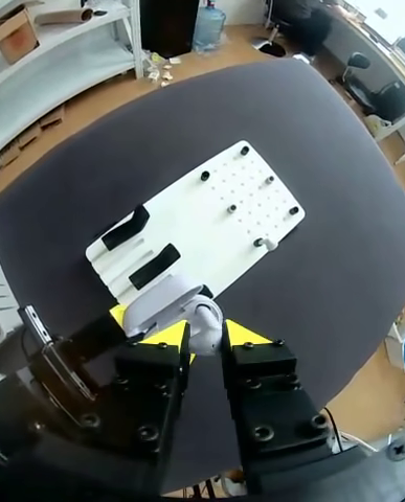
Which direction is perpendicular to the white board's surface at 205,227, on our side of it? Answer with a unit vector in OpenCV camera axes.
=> x=0.14, y=-0.10, z=-0.99
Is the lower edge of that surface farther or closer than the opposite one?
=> Closer
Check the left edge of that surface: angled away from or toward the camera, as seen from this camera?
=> Toward
